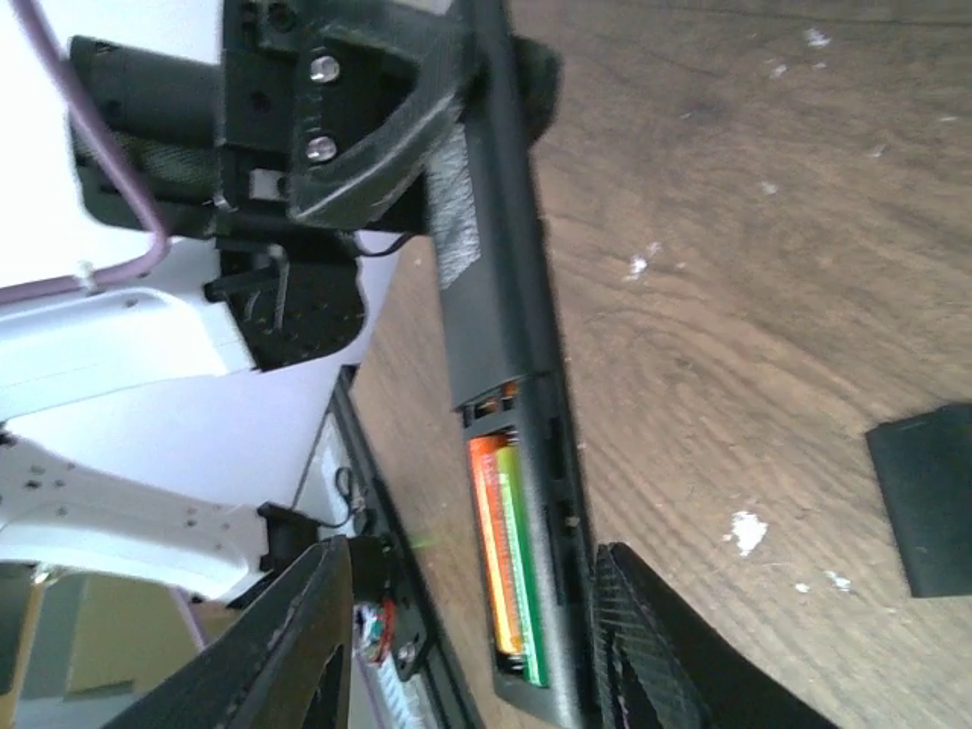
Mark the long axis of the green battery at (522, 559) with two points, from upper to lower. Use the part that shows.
(506, 445) and (539, 686)

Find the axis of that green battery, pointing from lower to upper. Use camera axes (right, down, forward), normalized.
x=-0.13, y=-0.94, z=0.31

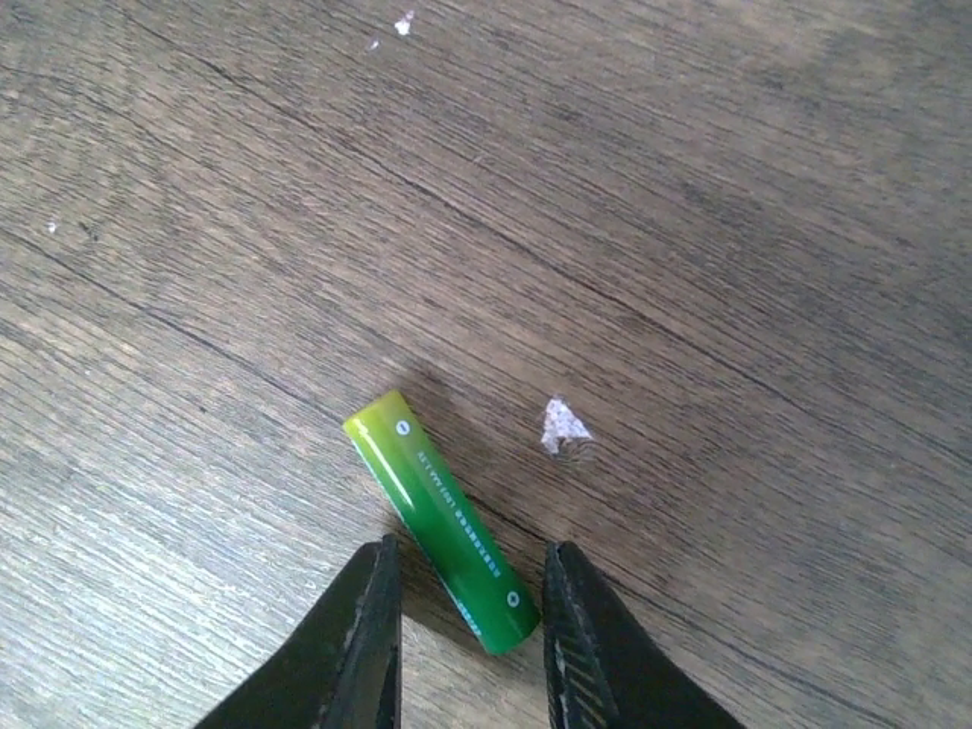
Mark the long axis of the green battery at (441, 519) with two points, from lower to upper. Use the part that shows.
(517, 645) and (371, 402)

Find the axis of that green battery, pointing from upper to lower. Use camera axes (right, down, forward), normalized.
x=0.52, y=0.86, z=-0.01

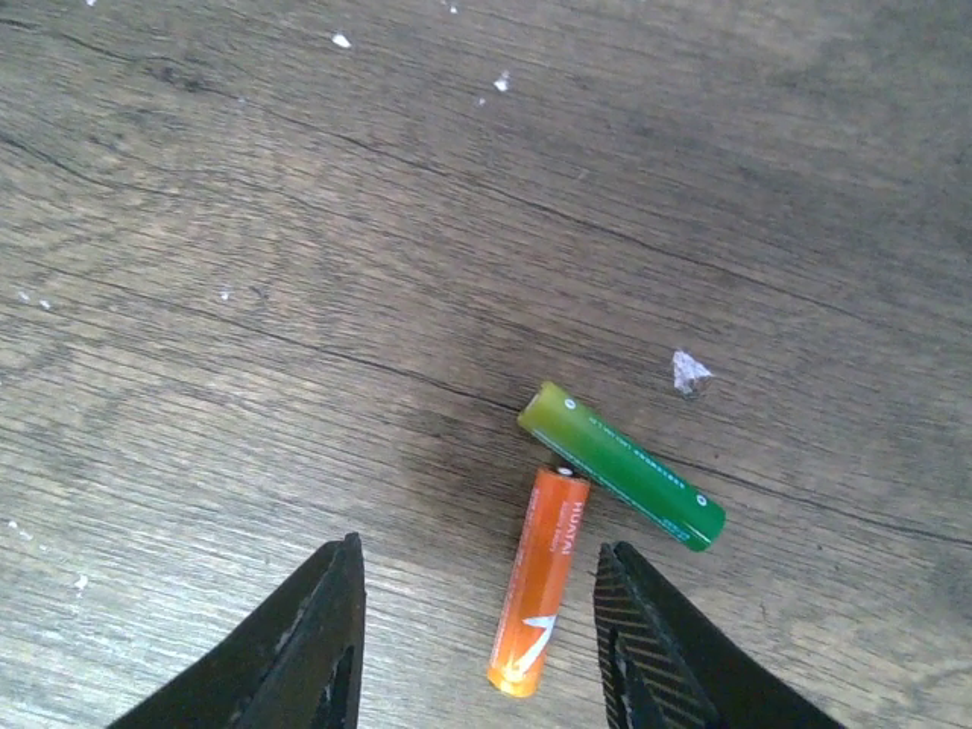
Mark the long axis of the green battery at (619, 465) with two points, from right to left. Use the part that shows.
(718, 535) and (529, 401)

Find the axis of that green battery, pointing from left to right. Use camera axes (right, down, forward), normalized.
x=0.82, y=0.58, z=-0.01

